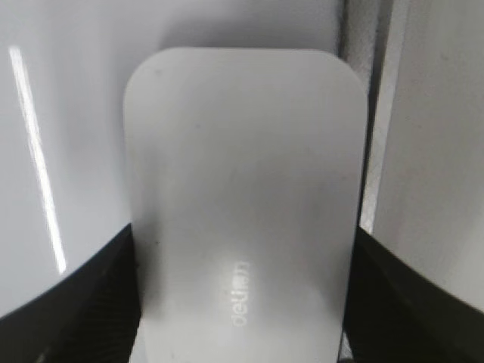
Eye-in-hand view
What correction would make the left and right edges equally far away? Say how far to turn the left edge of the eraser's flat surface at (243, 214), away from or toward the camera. turn it 3° toward the camera
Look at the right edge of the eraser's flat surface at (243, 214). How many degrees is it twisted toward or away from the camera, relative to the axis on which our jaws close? 4° toward the camera
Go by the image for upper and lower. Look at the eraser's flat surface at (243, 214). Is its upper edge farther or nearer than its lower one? nearer
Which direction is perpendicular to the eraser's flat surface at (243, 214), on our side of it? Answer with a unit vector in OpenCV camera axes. x=-0.05, y=0.32, z=-0.95
